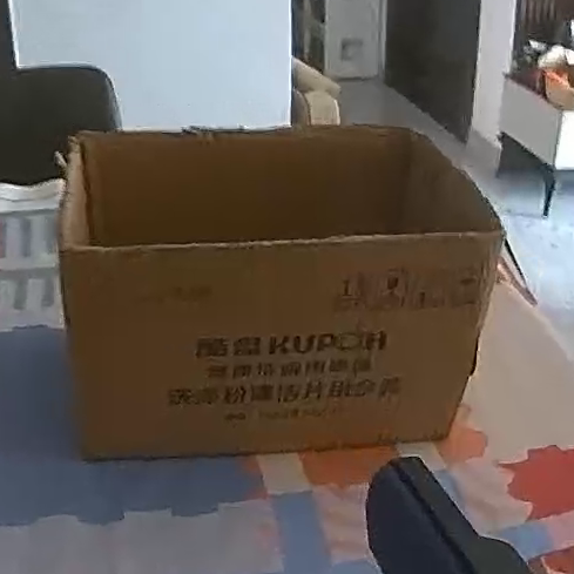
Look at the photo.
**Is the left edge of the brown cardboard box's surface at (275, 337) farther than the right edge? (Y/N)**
N

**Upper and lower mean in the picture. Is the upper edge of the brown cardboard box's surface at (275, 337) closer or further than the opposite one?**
closer

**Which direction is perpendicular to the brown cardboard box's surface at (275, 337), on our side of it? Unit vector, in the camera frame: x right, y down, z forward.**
[0.16, 0.57, -0.80]

